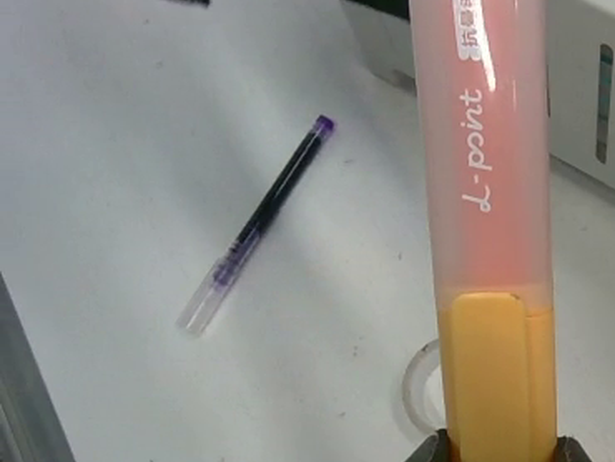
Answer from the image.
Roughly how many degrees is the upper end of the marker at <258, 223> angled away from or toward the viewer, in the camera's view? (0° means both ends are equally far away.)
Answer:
away by 8°
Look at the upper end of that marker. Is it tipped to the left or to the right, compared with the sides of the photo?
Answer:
right
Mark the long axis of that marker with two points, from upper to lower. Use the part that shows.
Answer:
<328, 117> and <187, 331>
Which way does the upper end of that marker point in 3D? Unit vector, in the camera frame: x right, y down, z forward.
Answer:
(0.54, -0.83, 0.17)
